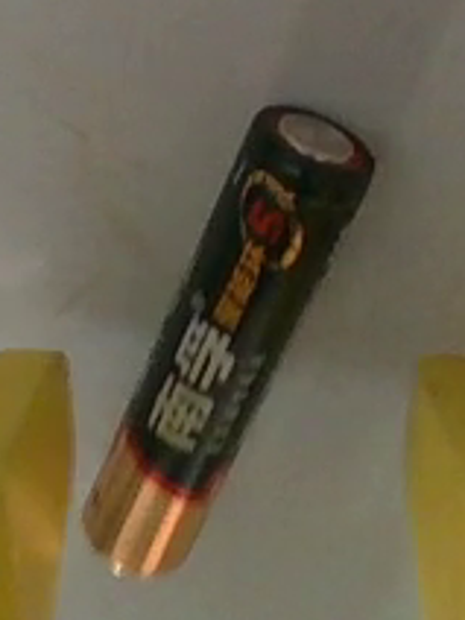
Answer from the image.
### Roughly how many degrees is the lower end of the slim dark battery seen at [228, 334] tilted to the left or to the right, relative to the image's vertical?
to the left by 24 degrees

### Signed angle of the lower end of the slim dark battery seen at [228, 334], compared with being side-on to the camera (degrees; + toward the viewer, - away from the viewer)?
-35

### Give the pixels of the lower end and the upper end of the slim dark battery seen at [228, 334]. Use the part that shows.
[119, 572] and [326, 118]

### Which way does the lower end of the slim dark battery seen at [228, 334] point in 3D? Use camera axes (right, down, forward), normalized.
x=-0.36, y=0.76, z=0.54

